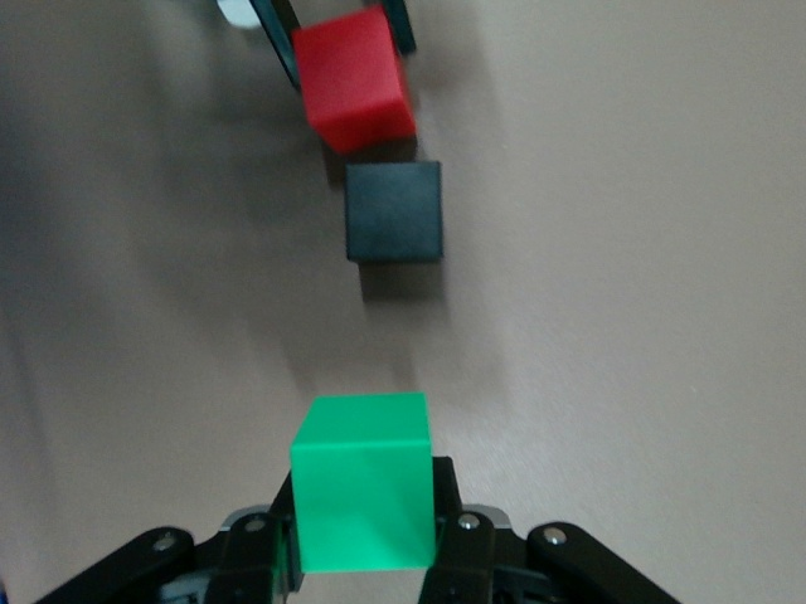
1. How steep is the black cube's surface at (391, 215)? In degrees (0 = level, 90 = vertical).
3 deg.
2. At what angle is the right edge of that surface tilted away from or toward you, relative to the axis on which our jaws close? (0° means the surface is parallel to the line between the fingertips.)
Toward me by 4 deg.
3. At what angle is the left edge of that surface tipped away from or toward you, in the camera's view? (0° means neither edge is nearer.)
Away from me by 5 deg.
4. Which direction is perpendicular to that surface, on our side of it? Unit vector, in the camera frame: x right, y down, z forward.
(-0.07, 0.06, -1.00)
